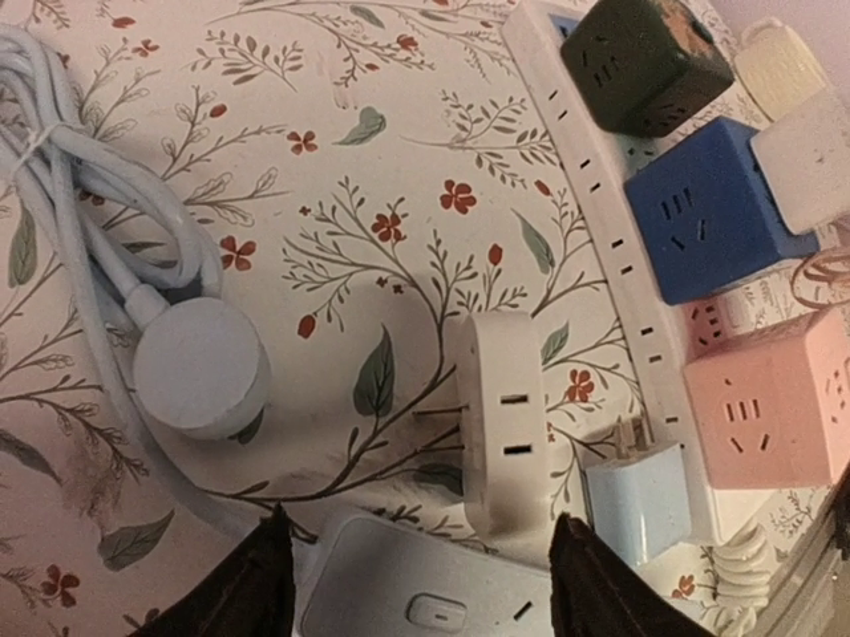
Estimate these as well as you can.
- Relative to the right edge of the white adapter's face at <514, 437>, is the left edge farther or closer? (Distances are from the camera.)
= Closer
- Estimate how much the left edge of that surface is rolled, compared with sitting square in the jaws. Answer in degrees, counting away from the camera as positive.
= -4
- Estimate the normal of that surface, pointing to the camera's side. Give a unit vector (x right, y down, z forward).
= x=0.08, y=-0.24, z=-0.97
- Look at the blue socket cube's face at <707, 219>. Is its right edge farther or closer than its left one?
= Closer
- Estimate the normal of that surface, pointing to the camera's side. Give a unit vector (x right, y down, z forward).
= x=-0.90, y=0.15, z=-0.41
